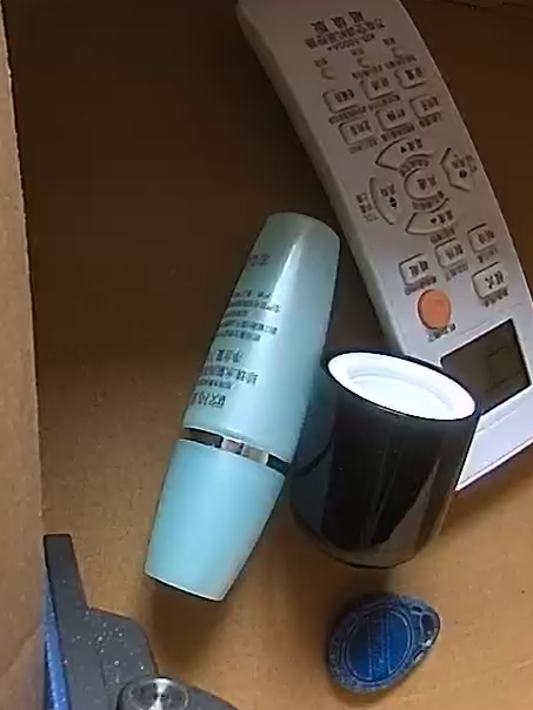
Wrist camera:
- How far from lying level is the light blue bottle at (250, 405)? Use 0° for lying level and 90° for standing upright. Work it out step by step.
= Ends: upper (307, 216); lower (181, 589)
Axis, lower to upper (right, down, forward): x=0.30, y=-0.92, z=0.25
Up: x=0.32, y=-0.09, z=-0.94
Result: 3 degrees.
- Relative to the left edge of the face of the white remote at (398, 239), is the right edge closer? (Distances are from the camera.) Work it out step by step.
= Normal (right, down, forward): x=0.37, y=-0.02, z=-0.93
Result: No.
